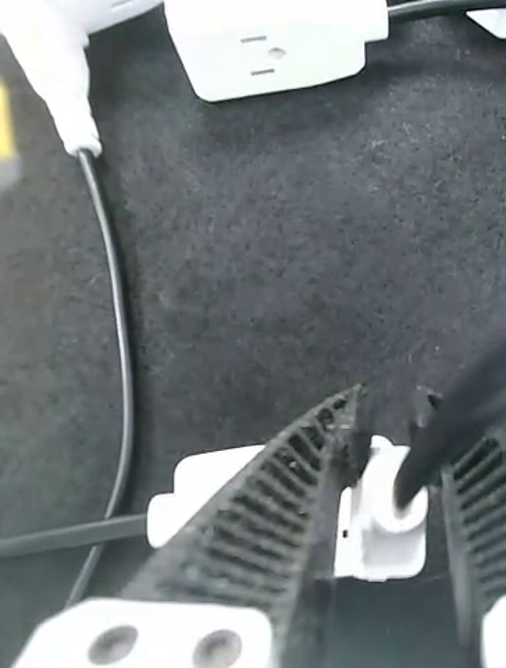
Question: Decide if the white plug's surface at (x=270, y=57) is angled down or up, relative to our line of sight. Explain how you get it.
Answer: Normal (right, down, forward): (0.14, 0.90, -0.41)
Result: down

